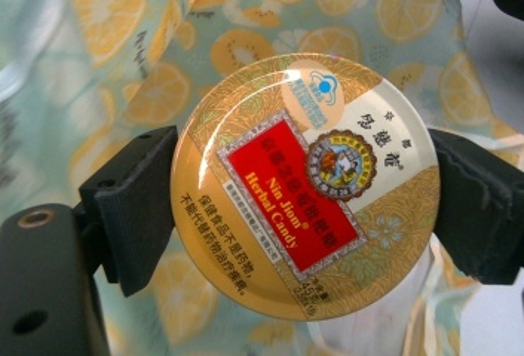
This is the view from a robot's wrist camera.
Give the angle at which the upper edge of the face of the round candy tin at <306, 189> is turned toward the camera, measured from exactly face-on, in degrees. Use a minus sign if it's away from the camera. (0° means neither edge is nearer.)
5

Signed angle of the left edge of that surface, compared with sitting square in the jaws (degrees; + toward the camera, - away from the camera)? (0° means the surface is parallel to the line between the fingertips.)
-2

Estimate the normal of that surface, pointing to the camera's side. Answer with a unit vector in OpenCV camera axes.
x=-0.08, y=0.05, z=-1.00

